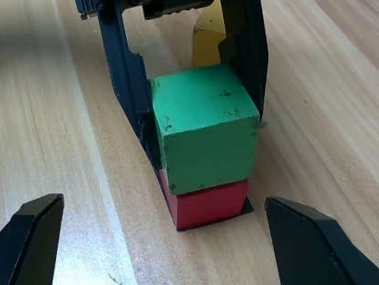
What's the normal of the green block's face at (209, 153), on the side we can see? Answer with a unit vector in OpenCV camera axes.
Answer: [0.24, 0.68, -0.69]
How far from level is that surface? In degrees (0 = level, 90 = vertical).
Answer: 81°.
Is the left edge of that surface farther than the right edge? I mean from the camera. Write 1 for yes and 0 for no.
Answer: 0
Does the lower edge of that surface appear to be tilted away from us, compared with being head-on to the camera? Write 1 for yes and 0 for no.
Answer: 1
